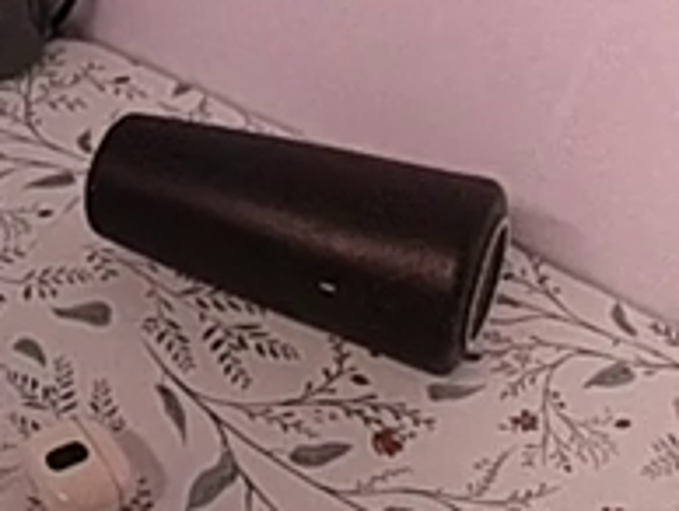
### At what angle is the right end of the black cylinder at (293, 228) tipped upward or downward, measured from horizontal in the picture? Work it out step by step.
Ends: right (492, 296); left (92, 162)
Result: Downward by 19 deg

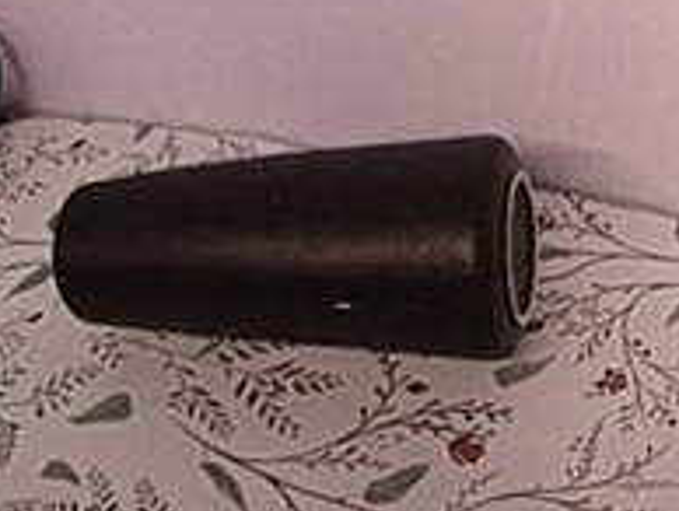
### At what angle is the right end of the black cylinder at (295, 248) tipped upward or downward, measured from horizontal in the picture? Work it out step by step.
Ends: right (534, 250); left (56, 256)
Result: Upward by 1 deg

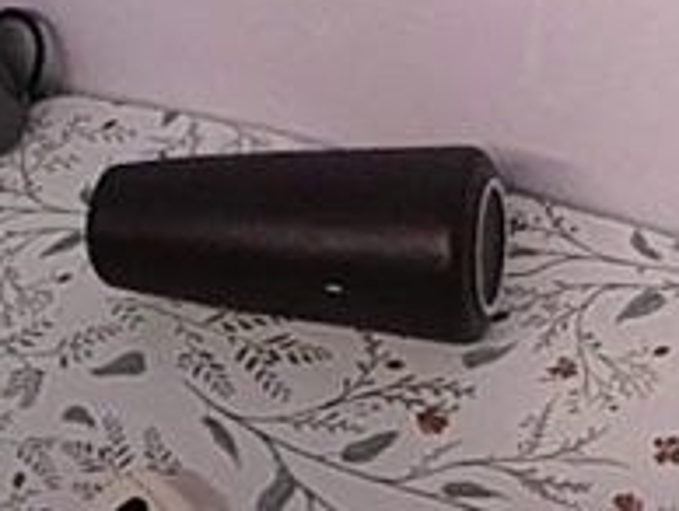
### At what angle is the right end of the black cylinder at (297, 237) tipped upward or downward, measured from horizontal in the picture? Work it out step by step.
Ends: right (505, 259); left (88, 222)
Result: Downward by 5 deg

